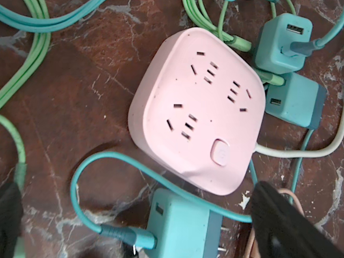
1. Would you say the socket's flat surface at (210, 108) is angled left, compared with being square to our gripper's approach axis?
Nope.
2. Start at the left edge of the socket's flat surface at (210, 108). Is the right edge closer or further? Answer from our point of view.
Further.
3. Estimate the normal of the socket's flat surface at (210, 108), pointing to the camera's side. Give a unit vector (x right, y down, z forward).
x=0.52, y=0.07, z=-0.85
